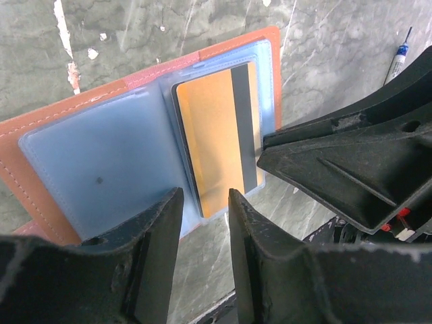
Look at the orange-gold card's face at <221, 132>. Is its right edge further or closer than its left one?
Further.
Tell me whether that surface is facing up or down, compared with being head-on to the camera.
Down.
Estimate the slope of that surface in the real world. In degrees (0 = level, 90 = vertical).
2 degrees.
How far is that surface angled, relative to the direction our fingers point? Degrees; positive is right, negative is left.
41
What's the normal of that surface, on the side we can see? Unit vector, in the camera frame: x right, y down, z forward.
[0.61, 0.32, -0.73]
